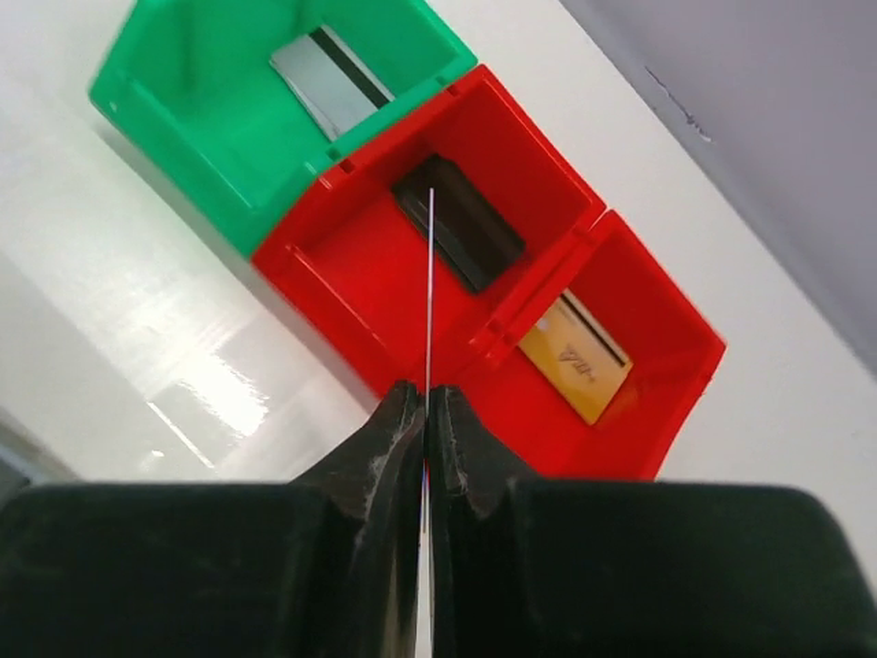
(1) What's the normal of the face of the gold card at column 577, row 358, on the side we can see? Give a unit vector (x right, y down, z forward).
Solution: (0.38, -0.21, -0.90)
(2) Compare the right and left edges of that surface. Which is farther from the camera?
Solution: Right
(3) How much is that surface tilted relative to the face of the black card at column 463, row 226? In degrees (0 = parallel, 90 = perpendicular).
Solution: 1 degree
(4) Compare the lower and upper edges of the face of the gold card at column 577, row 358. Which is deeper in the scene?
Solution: Upper
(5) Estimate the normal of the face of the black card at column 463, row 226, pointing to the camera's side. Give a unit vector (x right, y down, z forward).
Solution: (0.37, -0.23, -0.90)
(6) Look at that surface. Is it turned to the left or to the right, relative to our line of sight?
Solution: Right
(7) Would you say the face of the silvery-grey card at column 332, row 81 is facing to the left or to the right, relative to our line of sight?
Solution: Right
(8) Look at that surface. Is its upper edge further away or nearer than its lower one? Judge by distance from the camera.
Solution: Further away
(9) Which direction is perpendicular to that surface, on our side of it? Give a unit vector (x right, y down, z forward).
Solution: (0.35, -0.21, -0.92)
